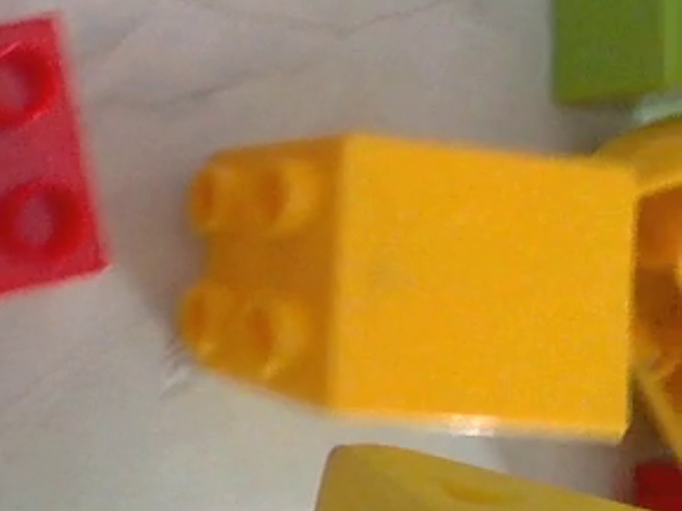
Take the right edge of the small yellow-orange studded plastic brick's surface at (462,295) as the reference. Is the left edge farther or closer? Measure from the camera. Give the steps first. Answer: Normal (right, down, forward): x=0.56, y=0.04, z=-0.83
Result: closer
